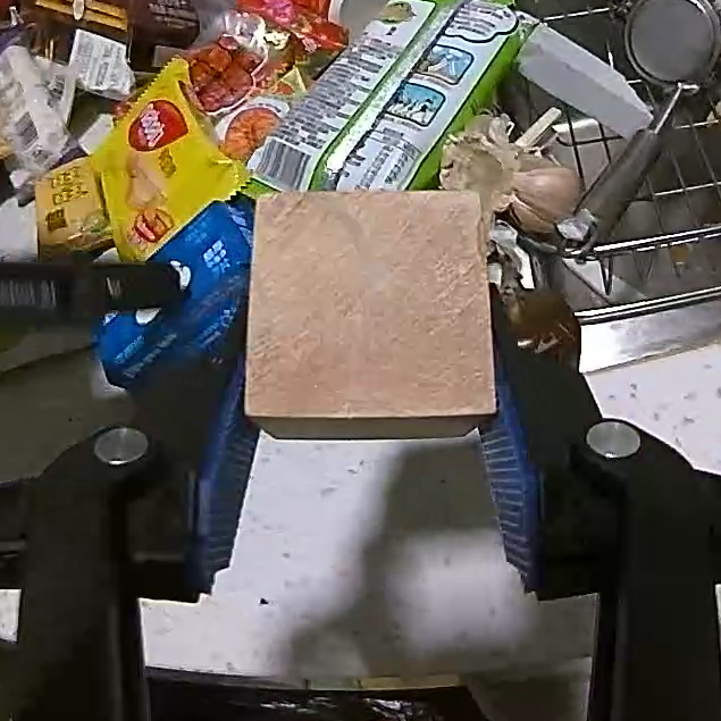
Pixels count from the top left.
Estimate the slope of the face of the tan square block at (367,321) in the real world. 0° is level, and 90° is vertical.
22 degrees
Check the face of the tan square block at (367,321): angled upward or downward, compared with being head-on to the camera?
Upward
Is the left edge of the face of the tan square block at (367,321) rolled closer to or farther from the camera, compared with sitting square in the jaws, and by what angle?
2 degrees farther from the camera
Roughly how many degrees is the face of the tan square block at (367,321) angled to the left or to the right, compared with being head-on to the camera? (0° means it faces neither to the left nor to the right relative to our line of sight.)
2 degrees to the left
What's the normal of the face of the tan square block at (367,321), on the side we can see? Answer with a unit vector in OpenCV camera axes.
[-0.05, -0.24, -0.97]
